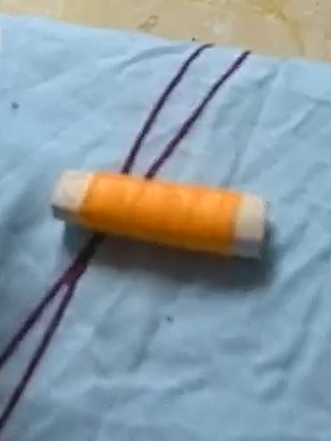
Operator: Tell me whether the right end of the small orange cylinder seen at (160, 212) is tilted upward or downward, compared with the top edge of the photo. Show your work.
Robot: Ends: right (266, 229); left (54, 193)
Result: downward
